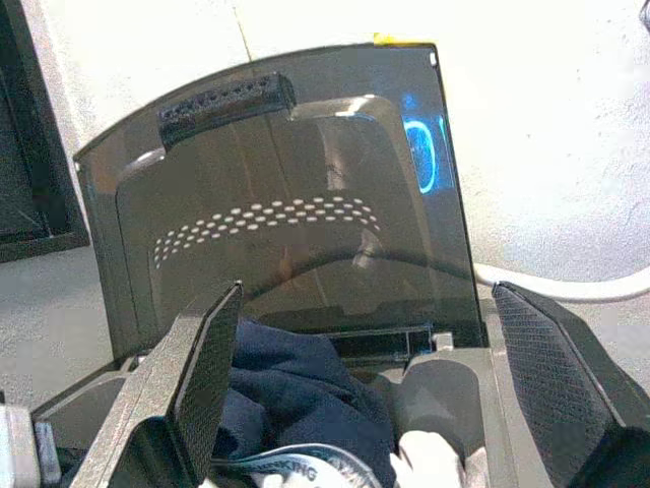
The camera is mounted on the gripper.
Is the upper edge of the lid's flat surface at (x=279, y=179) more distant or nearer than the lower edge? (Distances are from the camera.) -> Nearer.
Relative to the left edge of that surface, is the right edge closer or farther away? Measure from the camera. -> Closer.
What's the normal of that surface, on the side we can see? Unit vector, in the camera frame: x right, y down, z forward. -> x=-0.28, y=0.29, z=-0.92
